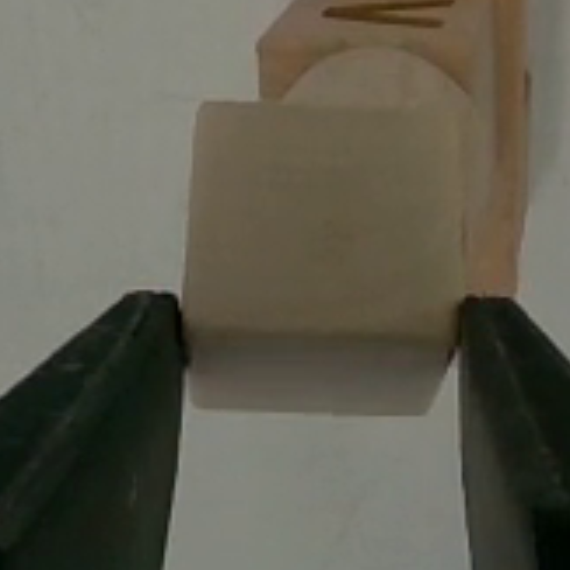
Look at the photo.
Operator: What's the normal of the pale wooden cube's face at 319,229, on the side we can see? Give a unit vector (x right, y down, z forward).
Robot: [-0.01, -0.34, -0.94]
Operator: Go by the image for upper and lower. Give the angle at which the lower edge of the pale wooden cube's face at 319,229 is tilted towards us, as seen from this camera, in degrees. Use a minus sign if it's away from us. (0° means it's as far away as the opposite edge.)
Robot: 22
